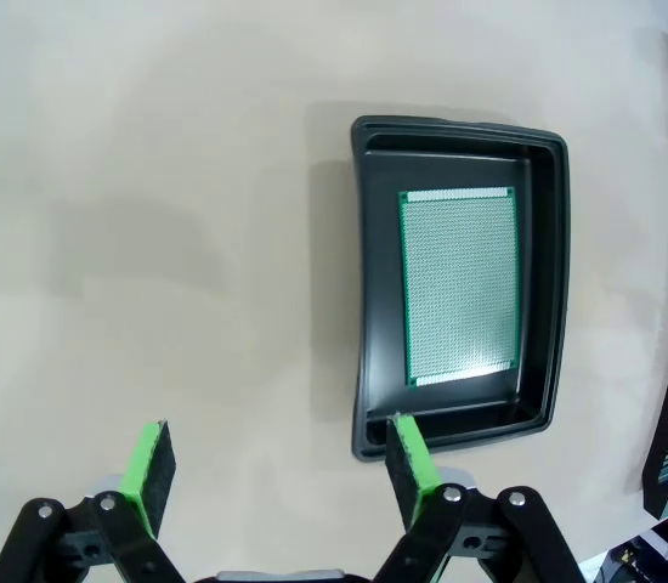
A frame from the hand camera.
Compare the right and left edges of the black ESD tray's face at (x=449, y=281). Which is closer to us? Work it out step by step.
Normal (right, down, forward): x=0.18, y=0.16, z=-0.97
Result: the left edge
